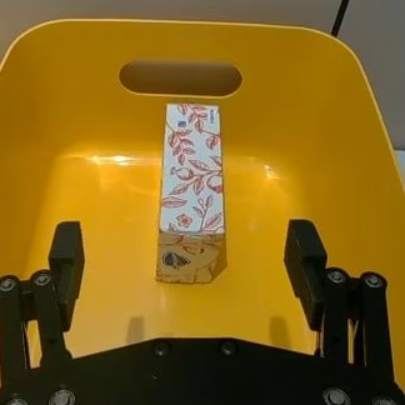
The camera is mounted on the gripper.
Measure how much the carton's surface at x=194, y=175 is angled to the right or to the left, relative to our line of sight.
4 degrees right
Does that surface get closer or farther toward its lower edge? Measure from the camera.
closer
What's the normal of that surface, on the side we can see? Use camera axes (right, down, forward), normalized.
(0.07, -0.55, -0.83)
